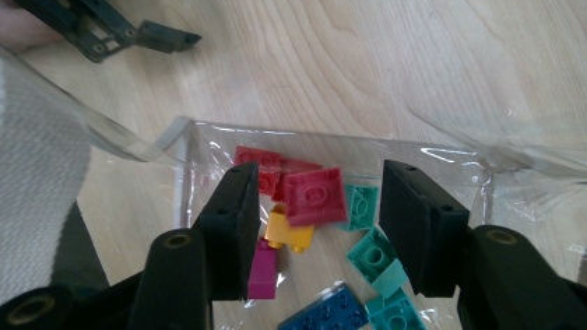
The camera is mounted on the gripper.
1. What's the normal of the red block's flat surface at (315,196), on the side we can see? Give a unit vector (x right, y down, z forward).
(-0.15, -0.14, -0.98)
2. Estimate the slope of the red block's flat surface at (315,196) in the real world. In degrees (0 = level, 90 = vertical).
11°
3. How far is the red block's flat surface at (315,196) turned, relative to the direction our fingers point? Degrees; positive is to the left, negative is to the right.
9
